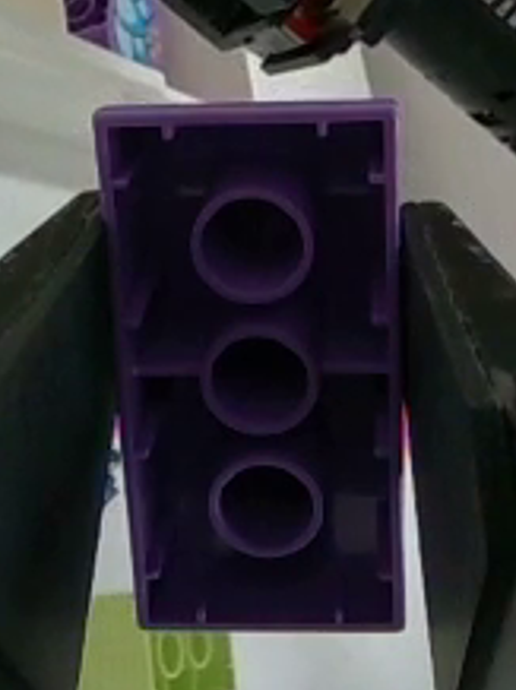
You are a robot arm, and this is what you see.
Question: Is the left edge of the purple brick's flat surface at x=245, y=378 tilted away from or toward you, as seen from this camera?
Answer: away

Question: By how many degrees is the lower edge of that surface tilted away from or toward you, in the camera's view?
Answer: away by 19°

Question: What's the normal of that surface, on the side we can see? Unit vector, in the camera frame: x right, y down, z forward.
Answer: [-0.13, 0.31, -0.94]

